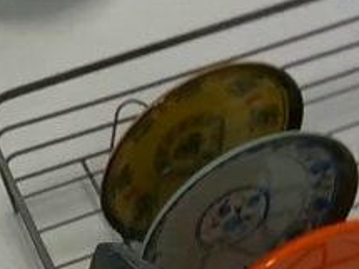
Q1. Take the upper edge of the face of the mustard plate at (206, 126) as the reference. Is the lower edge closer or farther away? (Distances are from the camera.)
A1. Farther away.

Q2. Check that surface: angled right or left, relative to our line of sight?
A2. Right.

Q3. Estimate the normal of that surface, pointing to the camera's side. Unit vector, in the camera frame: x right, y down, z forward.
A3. x=0.49, y=0.46, z=-0.74

